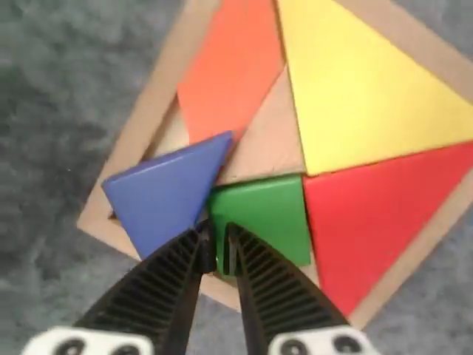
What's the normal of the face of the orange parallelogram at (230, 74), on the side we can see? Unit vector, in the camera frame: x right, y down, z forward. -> x=0.00, y=0.24, z=-0.97
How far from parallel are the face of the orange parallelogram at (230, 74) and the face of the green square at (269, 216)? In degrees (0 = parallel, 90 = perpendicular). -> 5 degrees
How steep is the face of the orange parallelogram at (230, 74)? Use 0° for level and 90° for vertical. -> 4 degrees
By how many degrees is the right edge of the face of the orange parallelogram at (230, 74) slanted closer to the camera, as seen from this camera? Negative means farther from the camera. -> 1
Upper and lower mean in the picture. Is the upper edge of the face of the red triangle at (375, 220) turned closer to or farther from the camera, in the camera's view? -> Closer
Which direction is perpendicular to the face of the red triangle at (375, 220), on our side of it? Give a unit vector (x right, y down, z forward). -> x=0.01, y=0.30, z=-0.95
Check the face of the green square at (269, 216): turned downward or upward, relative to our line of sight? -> Down
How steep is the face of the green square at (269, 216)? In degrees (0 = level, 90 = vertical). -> 3 degrees
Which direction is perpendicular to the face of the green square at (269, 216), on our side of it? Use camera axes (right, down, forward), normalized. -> x=-0.04, y=0.31, z=-0.95
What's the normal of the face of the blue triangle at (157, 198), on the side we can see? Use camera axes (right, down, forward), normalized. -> x=0.05, y=0.28, z=-0.96
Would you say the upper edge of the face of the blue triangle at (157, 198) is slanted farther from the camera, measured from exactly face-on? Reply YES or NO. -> NO
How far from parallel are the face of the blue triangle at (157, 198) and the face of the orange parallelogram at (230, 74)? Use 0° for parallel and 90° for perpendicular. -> 4 degrees
